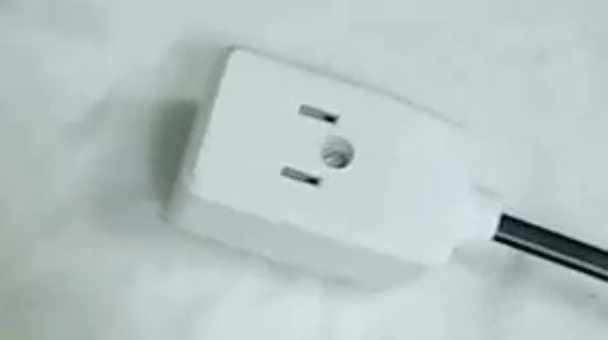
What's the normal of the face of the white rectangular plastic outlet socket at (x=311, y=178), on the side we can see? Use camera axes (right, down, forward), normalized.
x=0.24, y=-0.38, z=-0.89
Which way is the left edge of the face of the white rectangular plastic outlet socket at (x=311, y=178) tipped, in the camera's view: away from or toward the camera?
Toward
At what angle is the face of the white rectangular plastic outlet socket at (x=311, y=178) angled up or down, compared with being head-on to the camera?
22 degrees up
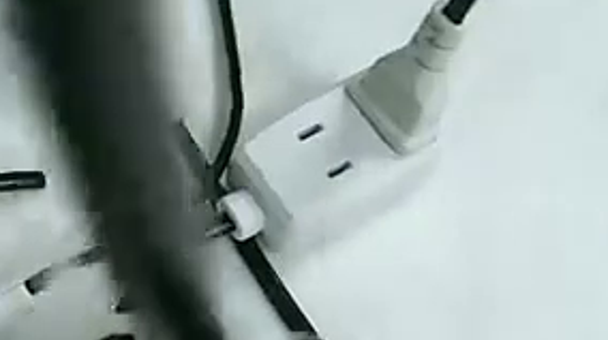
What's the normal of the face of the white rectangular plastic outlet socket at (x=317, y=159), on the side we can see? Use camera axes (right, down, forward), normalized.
x=0.18, y=-0.42, z=-0.89
